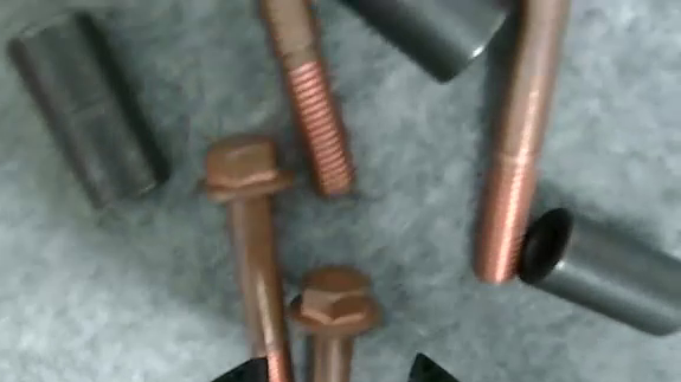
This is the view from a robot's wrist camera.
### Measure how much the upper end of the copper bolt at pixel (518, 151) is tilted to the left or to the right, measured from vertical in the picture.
right by 11 degrees

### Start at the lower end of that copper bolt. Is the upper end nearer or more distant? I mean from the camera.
nearer

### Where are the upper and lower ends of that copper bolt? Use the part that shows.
(547, 0) and (492, 282)

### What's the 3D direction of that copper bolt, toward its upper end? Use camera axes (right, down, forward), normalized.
(0.05, -0.96, -0.27)

